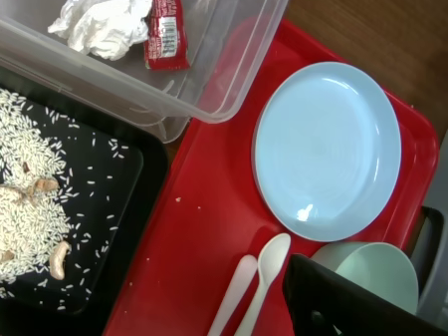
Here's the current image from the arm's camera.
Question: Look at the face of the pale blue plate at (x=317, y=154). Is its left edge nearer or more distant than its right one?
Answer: nearer

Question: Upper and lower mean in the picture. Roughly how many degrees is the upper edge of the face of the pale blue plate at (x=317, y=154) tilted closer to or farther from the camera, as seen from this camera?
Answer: 2° closer

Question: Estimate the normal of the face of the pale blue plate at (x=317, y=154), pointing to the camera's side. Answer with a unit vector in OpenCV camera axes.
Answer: [0.50, 0.06, -0.86]

